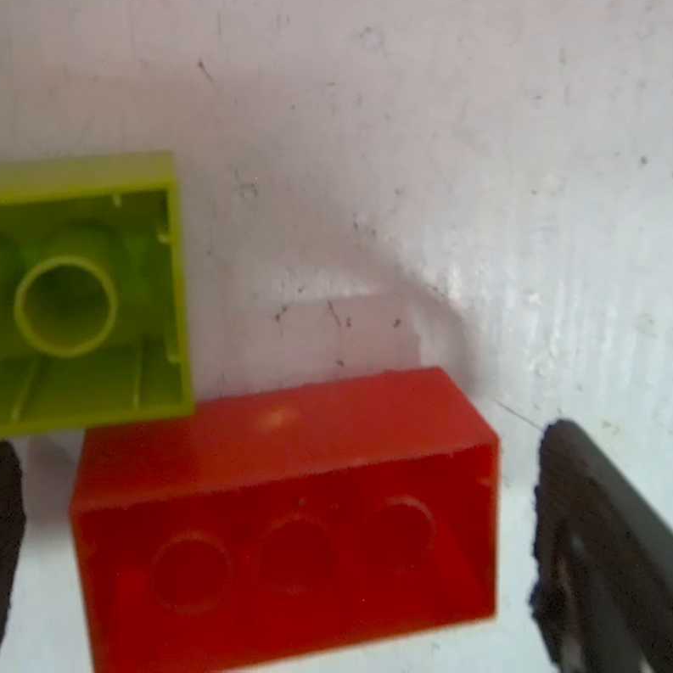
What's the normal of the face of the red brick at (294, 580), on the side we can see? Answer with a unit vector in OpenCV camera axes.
[0.24, 0.35, -0.90]
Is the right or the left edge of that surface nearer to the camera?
the left edge
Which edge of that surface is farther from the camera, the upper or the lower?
the lower edge
